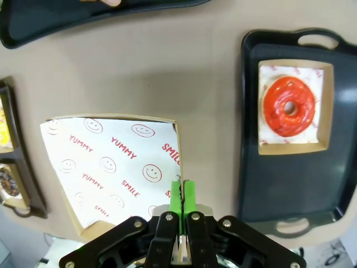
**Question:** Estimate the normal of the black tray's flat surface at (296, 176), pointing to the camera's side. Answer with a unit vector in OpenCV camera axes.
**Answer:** x=-0.10, y=0.32, z=-0.94

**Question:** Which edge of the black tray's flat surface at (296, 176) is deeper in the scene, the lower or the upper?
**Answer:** The lower edge

